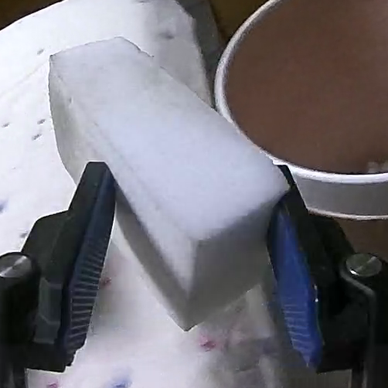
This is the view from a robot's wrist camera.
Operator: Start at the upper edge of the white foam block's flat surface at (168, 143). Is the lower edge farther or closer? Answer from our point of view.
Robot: closer
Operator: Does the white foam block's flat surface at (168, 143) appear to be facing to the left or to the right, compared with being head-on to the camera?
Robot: left
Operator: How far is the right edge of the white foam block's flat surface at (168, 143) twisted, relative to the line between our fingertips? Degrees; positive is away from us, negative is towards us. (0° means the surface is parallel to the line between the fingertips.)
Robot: -6
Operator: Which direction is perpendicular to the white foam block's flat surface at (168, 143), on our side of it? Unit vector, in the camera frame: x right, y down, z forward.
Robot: [-0.09, -0.66, -0.74]
